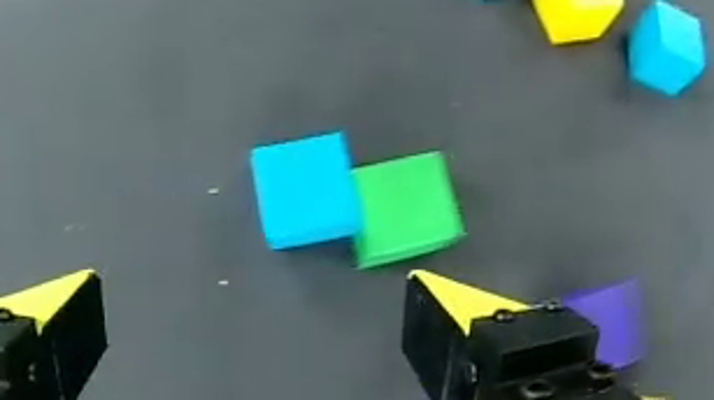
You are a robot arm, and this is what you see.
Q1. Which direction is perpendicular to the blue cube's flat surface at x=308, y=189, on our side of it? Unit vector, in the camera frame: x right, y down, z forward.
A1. (0.10, -0.21, -0.97)

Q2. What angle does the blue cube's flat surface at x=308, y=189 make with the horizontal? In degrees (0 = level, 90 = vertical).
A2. 2°.

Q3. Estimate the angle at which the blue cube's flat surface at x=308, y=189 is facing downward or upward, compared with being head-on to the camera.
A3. Up by 13°.

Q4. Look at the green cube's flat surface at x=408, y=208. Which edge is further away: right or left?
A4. Right.

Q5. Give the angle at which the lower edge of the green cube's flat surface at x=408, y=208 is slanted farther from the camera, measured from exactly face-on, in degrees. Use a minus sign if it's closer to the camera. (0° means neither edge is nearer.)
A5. -12

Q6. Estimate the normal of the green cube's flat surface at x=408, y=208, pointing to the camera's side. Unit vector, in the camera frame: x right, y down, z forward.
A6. (0.07, -0.22, -0.97)

